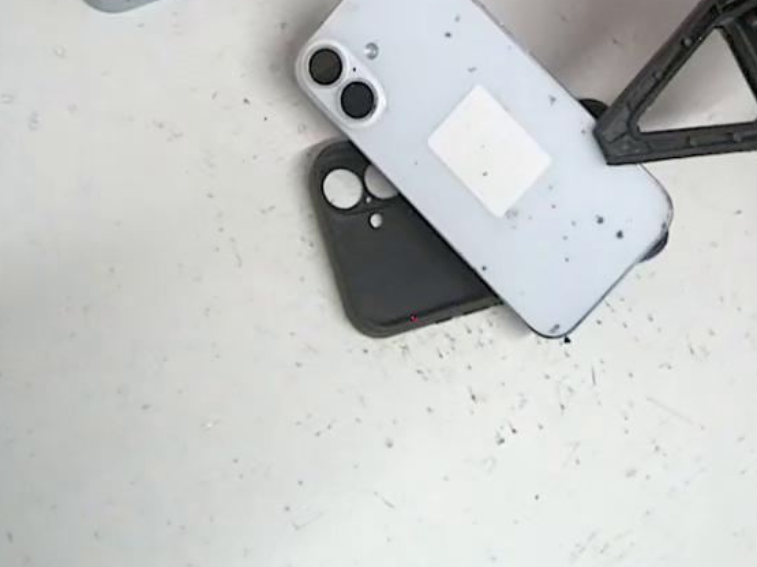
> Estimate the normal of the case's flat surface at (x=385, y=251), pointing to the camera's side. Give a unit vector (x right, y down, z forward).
x=0.24, y=-0.35, z=-0.90
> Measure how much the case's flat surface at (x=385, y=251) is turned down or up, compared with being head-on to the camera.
up by 23 degrees
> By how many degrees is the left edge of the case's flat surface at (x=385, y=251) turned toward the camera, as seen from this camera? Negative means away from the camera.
15
